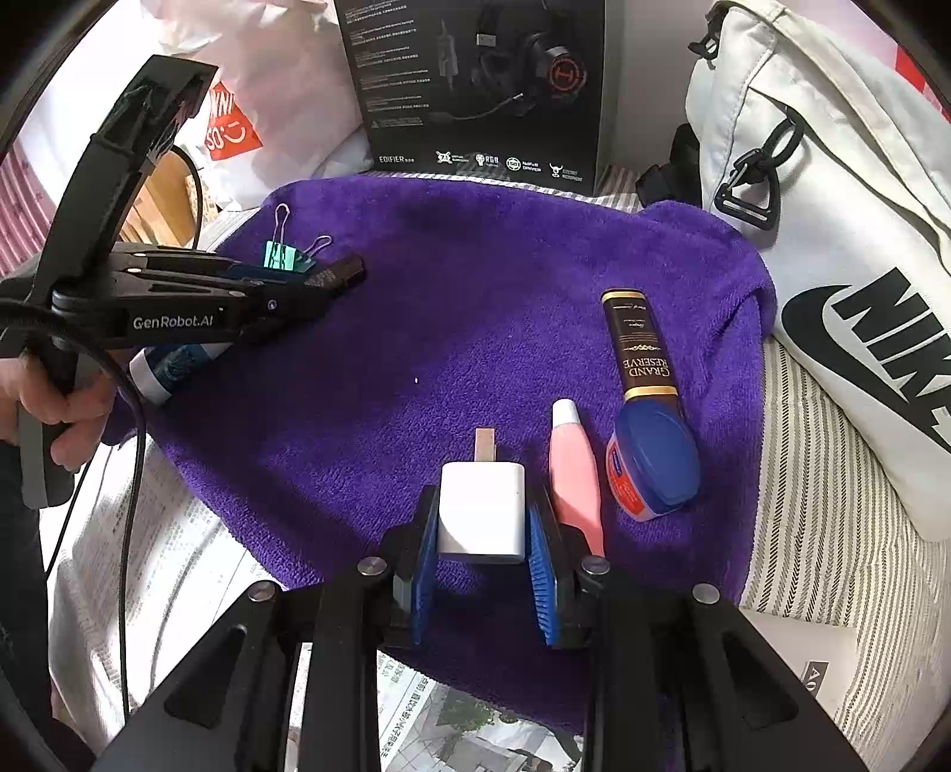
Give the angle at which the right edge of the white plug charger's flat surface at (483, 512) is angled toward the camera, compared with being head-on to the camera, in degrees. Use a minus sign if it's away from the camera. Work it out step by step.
Normal (right, down, forward): x=-0.10, y=-0.49, z=-0.87
Result: 4

